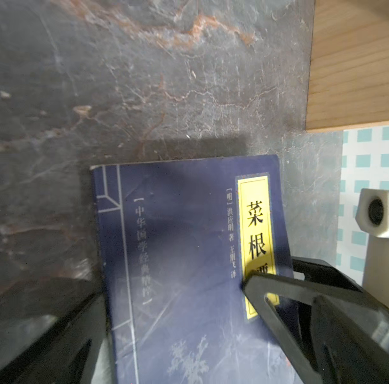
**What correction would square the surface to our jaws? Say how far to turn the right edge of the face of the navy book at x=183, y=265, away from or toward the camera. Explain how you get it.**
Normal (right, down, forward): [0.57, 0.03, -0.82]
Line between the fingertips: [1.00, 0.00, -0.05]
Result: Turn it toward the camera by 37°

